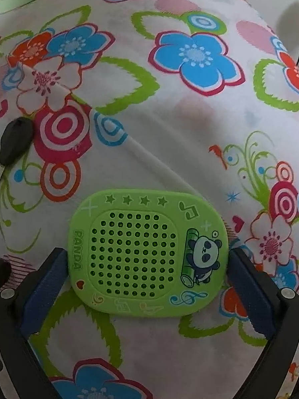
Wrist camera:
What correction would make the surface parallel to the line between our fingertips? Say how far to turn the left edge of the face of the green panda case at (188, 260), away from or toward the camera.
turn it 1° toward the camera
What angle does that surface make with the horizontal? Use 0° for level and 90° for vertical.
1°
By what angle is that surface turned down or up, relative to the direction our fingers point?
25° up
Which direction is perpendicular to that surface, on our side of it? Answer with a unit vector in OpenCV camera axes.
x=0.00, y=-0.16, z=-0.99
